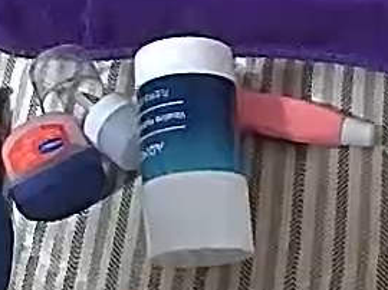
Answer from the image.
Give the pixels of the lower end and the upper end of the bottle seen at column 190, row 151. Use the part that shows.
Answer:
column 195, row 265 and column 187, row 37
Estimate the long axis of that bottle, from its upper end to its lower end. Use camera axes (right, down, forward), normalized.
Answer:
[0.02, 0.96, -0.29]
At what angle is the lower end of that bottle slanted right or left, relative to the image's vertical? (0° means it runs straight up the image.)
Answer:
2° right
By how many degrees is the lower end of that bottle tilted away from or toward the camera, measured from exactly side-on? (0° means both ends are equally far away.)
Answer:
16° toward
